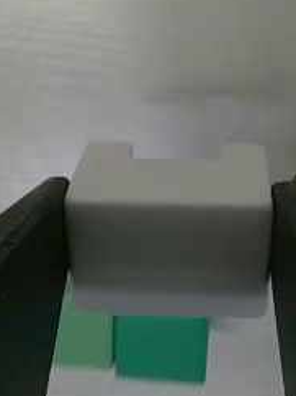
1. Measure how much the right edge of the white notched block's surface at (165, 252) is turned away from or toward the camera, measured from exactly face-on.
5 deg toward the camera
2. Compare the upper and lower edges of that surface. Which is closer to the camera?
the upper edge
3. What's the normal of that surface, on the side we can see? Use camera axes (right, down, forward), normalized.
x=-0.10, y=0.50, z=-0.86
